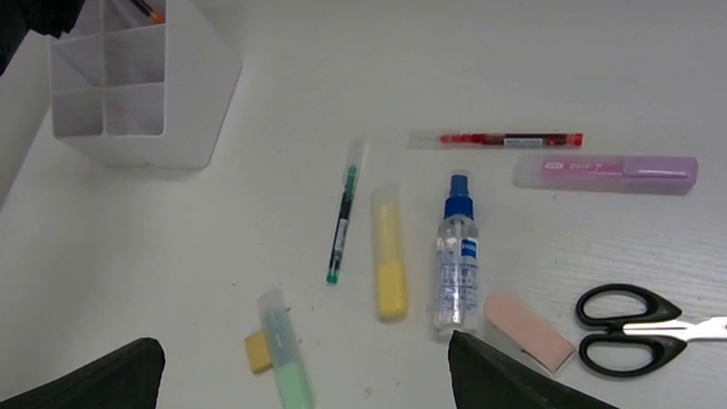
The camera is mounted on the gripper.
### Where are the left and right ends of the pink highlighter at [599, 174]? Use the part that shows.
[514, 170] and [696, 177]

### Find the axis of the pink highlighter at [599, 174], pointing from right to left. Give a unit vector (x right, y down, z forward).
x=-0.89, y=-0.08, z=0.45

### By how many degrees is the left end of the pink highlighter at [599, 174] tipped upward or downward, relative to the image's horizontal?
Up by 2°.

